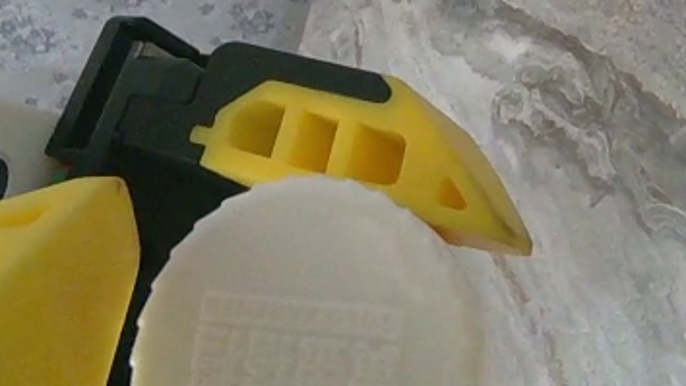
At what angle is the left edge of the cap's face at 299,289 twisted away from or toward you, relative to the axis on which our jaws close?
away by 4°
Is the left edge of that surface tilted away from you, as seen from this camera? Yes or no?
yes
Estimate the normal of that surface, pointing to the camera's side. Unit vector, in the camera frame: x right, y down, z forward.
[-0.17, -0.13, -0.98]
